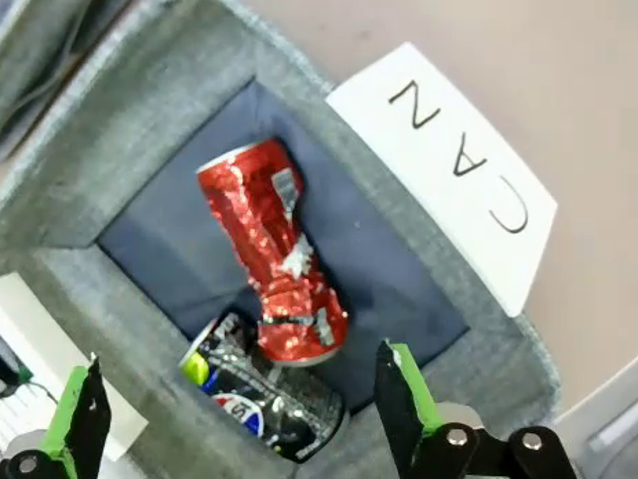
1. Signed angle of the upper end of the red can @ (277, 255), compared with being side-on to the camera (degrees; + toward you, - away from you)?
13
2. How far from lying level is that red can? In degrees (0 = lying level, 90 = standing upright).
2 degrees
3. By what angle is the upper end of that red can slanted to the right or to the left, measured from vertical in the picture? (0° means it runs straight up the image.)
20 degrees left
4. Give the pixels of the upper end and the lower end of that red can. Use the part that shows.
(237, 148) and (315, 362)
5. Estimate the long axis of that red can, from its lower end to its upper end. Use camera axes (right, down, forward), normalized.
x=-0.32, y=-0.92, z=-0.22
